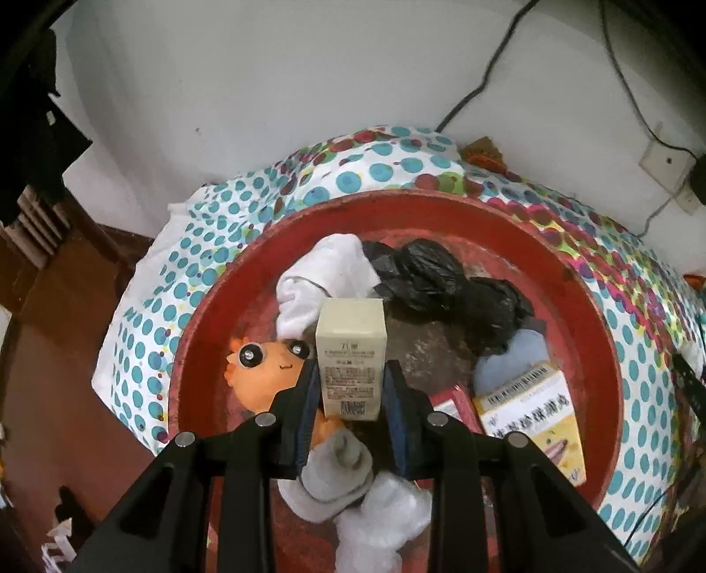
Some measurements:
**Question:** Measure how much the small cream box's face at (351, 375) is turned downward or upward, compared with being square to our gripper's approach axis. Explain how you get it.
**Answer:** Normal (right, down, forward): x=-0.04, y=0.32, z=-0.95
Fingers: x=-0.02, y=-0.22, z=0.98
Result: Down by 6 degrees.

